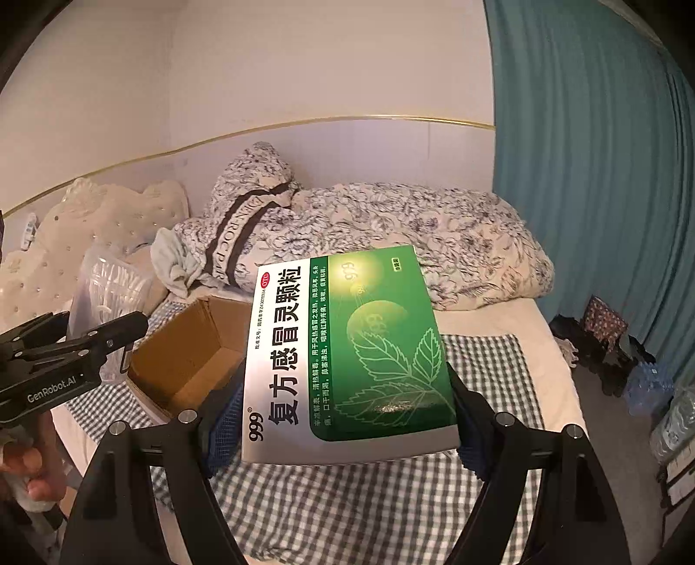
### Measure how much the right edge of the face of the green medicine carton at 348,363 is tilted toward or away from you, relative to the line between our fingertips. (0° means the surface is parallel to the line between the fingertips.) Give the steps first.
Normal (right, down, forward): [-0.14, -0.60, -0.79]
Line between the fingertips: [1.00, 0.00, 0.00]
Result: Toward by 8°.

